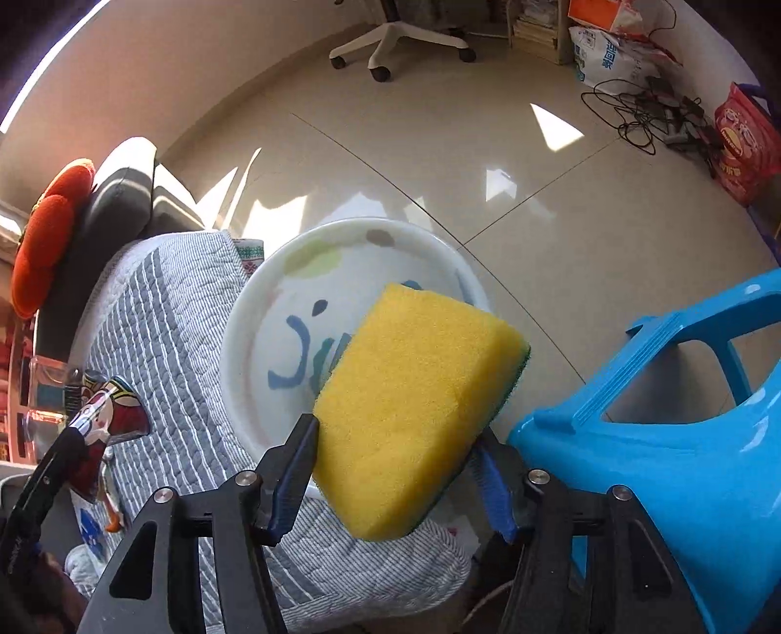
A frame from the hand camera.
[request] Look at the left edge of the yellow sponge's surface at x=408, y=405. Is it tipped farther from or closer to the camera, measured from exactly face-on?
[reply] Farther from the camera
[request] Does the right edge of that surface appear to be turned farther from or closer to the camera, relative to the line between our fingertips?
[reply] Closer to the camera
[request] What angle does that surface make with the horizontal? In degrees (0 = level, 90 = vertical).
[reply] 22 degrees
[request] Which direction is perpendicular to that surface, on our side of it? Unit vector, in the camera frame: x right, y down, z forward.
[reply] [-0.54, -0.43, -0.72]
